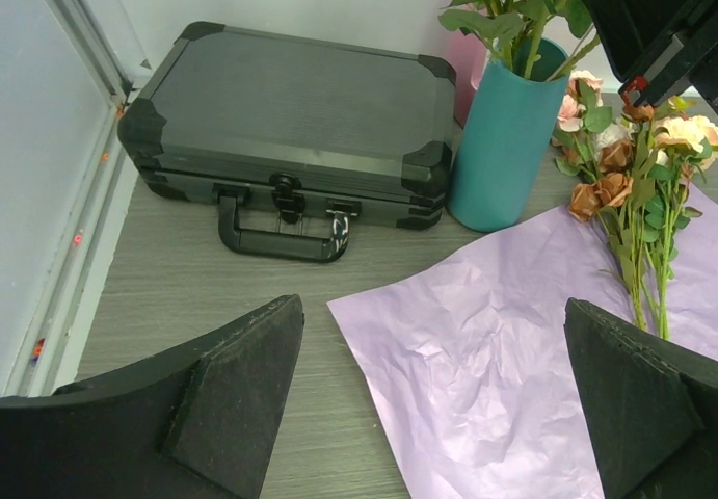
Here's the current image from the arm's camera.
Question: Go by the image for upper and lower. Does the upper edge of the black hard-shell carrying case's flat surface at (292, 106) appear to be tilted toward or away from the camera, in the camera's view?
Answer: away

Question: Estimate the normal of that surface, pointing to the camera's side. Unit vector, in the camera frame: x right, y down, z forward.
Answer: [-0.01, -0.53, -0.84]

